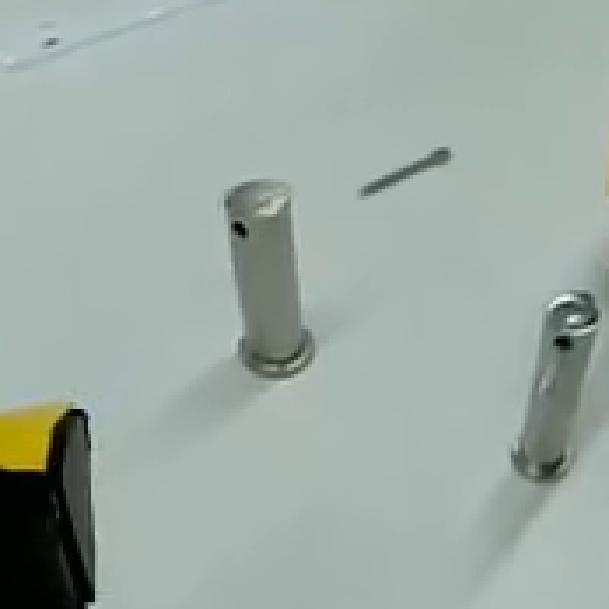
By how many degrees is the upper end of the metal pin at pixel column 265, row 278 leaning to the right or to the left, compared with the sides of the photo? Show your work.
Ends: upper column 255, row 180; lower column 279, row 377
Result: To the left by 7 degrees
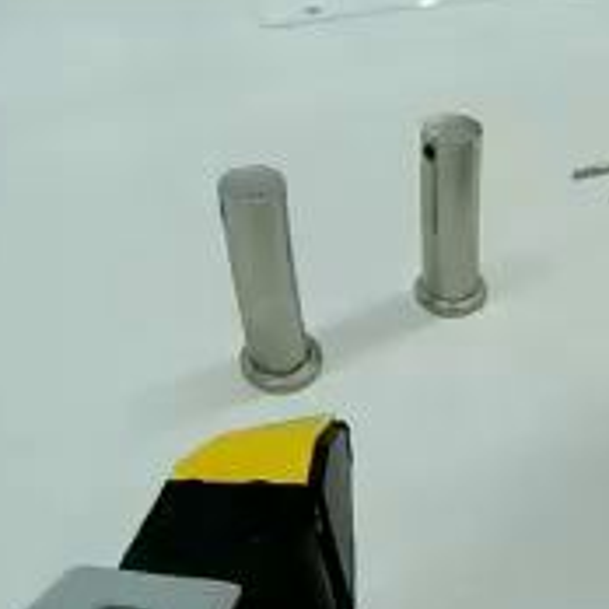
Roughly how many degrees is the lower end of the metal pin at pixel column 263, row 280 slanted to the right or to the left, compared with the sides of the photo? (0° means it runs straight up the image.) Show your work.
Ends: lower column 287, row 391; upper column 247, row 168
Result: To the right by 10 degrees
